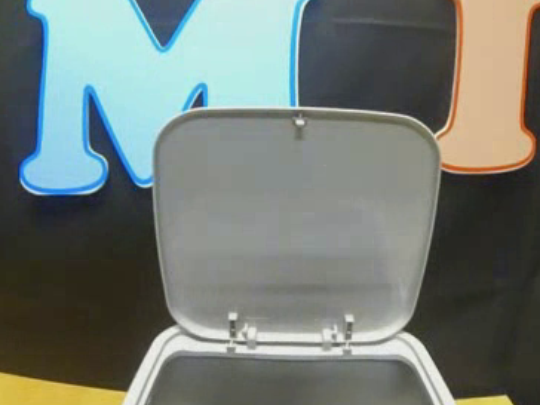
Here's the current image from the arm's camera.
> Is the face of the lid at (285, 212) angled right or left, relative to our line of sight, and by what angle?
1° left
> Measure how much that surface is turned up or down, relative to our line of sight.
23° down
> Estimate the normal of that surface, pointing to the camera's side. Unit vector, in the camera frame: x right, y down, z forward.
[-0.05, 0.37, -0.93]
